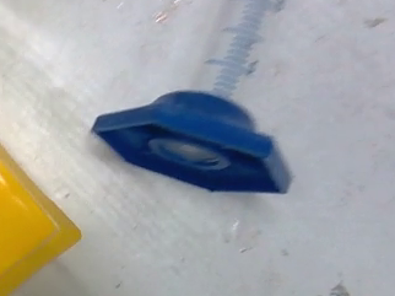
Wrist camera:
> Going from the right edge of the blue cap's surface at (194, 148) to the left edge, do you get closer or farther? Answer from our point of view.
Farther
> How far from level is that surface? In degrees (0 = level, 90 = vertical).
72°
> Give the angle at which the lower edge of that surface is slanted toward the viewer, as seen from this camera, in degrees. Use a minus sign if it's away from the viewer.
-59
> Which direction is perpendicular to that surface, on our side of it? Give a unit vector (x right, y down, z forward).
(-0.26, 0.83, -0.49)
